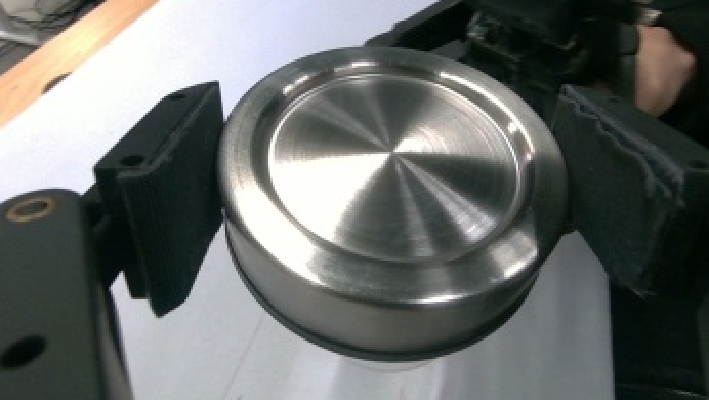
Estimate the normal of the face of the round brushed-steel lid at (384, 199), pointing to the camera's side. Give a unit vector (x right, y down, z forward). x=0.06, y=-0.56, z=-0.83
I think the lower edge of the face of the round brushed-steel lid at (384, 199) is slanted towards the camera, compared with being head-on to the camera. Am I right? Yep.
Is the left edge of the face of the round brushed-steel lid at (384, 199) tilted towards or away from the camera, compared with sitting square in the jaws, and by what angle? Towards by 4 degrees.
